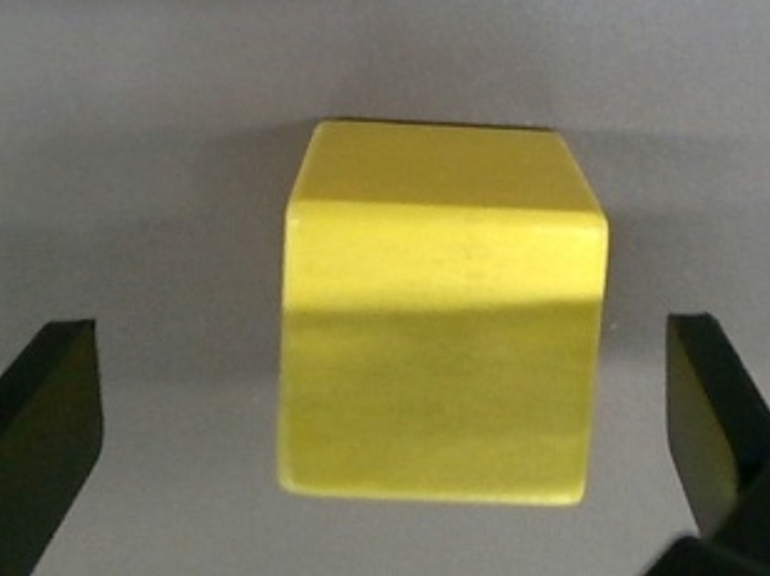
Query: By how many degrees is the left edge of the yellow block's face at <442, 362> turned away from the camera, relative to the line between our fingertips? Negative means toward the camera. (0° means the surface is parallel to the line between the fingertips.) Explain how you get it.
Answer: Normal (right, down, forward): (-0.04, 0.38, -0.92)
Line between the fingertips: (1.00, -0.01, -0.06)
Result: -1
